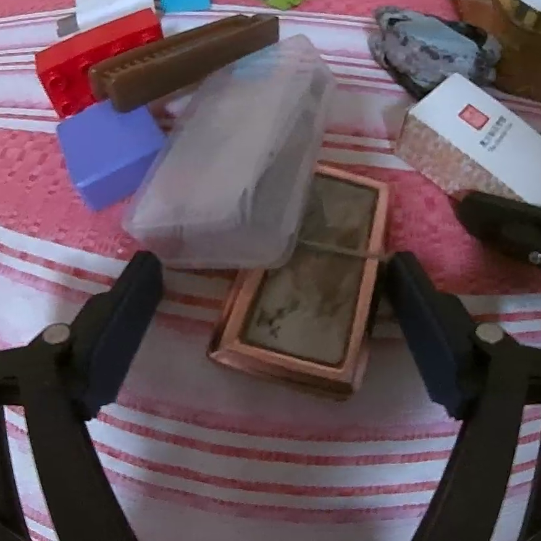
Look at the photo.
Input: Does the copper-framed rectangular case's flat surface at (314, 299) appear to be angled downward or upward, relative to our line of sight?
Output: Upward
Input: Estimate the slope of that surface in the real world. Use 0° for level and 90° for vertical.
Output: 3 degrees
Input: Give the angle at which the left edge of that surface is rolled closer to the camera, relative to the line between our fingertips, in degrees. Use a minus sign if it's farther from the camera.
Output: -1
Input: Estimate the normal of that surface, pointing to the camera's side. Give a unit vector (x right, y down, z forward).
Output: (-0.01, -0.41, -0.91)
